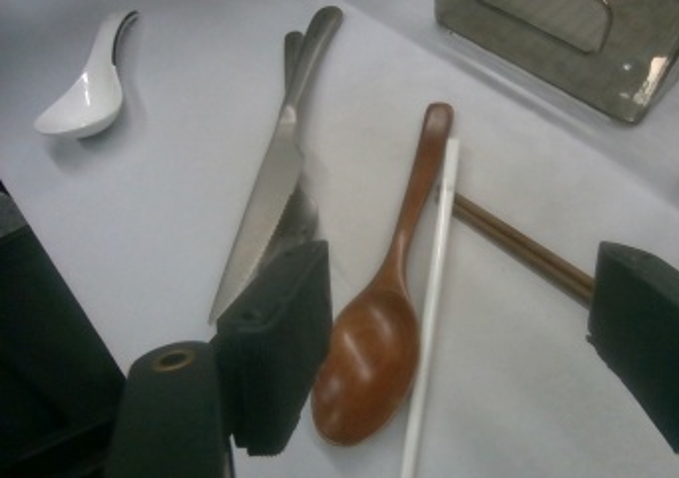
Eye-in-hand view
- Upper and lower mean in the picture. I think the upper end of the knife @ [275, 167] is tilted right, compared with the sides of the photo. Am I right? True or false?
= true
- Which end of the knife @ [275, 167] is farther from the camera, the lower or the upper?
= the upper end
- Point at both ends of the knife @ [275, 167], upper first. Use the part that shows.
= [325, 2] and [228, 325]
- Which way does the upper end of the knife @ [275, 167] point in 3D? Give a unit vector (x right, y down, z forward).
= x=0.14, y=-0.83, z=0.54
